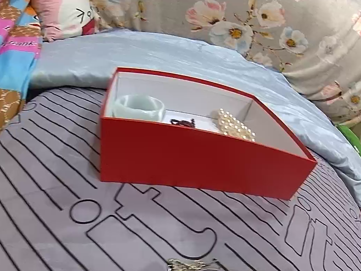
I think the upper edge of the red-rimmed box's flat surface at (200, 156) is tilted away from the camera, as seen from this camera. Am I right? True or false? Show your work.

Normal (right, down, forward): x=0.15, y=0.55, z=-0.82
Result: false

